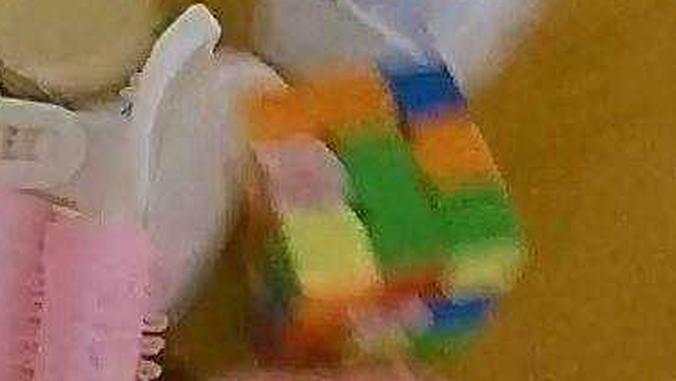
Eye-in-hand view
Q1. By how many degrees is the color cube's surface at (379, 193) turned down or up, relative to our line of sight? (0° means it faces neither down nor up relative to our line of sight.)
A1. Up by 31°.

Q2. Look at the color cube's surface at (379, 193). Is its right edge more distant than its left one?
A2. Yes.

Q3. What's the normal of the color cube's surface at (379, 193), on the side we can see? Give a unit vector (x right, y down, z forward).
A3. [0.15, -0.51, -0.85]

